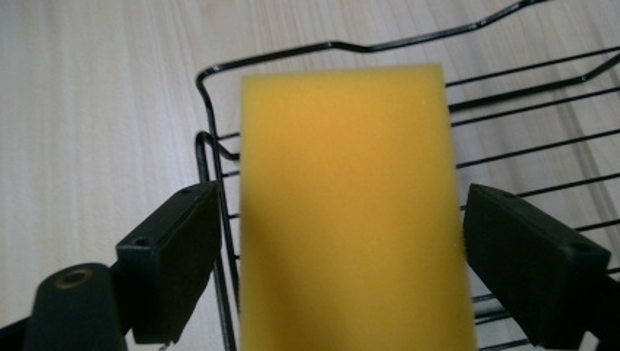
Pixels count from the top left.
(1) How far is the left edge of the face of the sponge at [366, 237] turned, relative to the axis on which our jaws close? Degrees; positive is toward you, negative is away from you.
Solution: -4
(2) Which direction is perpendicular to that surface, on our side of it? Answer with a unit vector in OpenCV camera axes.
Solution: [-0.06, -0.10, -0.99]
